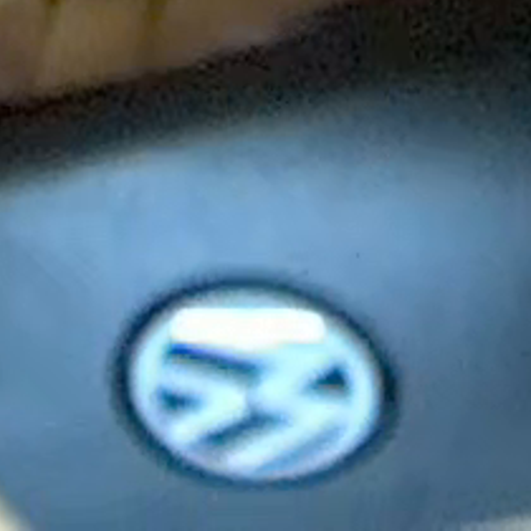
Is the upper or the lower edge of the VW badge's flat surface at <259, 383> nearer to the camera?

The upper edge

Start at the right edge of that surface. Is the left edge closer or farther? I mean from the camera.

Farther

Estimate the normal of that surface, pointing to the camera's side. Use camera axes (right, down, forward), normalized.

x=-0.10, y=0.77, z=-0.63

